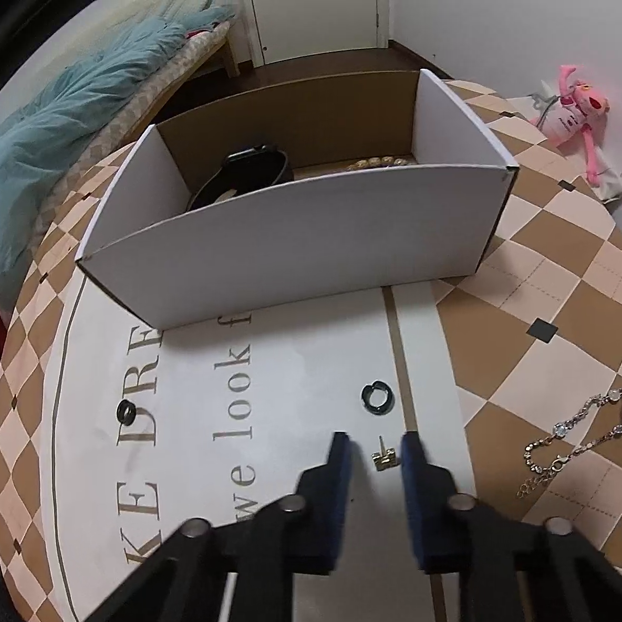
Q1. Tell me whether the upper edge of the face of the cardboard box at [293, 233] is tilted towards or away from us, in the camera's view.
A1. Towards.

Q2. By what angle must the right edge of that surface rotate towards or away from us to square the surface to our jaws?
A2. Turn it towards us by 10°.

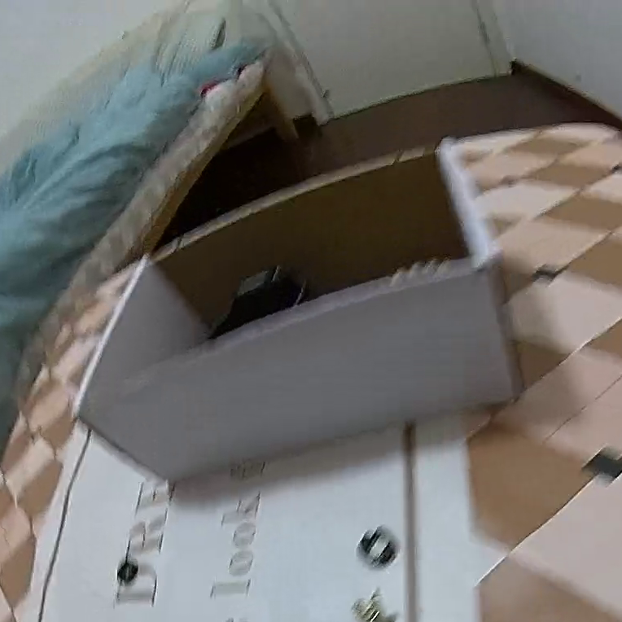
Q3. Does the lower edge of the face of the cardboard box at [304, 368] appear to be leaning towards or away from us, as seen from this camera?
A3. Away.

